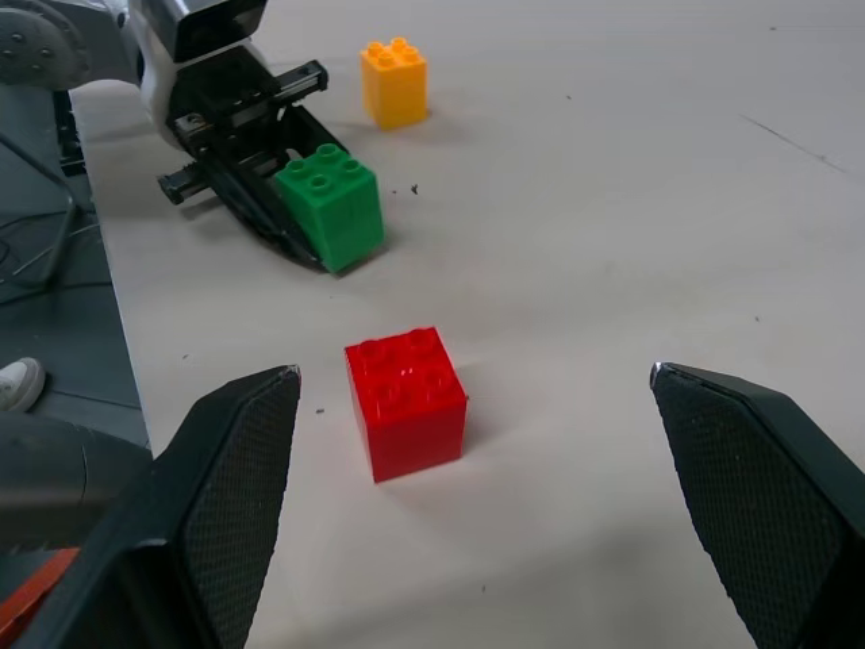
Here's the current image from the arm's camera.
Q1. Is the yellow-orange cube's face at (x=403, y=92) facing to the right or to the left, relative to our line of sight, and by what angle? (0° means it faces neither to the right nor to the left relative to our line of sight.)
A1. 27° right.

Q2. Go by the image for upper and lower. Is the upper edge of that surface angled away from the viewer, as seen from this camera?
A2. No.

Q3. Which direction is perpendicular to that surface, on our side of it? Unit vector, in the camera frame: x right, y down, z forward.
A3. x=0.46, y=0.63, z=-0.63

